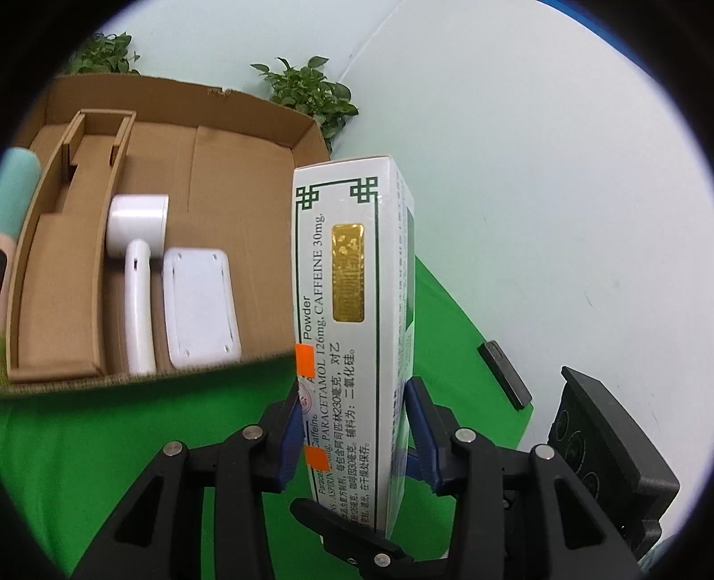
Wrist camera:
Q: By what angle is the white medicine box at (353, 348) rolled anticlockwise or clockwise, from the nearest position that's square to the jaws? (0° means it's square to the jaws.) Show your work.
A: Ends: upper (349, 156); lower (360, 538)
Axis, lower to upper (right, down, forward): (-0.02, -1.00, -0.07)
Fingers: (0.00, -0.20, 0.98)
Result: anticlockwise by 2 deg
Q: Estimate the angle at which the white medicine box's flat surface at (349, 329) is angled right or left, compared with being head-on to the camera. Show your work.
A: Normal (right, down, forward): (-0.26, 0.07, -0.96)
Result: left by 17 deg
